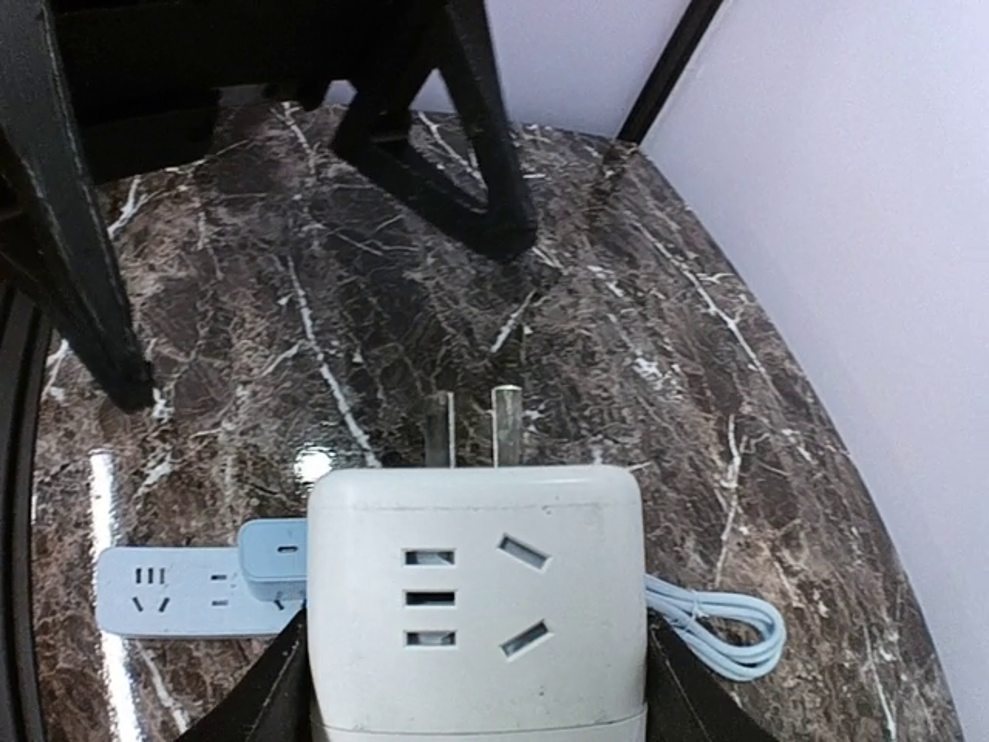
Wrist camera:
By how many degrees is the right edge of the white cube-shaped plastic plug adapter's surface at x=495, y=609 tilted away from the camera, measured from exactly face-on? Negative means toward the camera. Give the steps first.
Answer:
Normal (right, down, forward): x=0.07, y=-0.32, z=-0.94
Result: 4
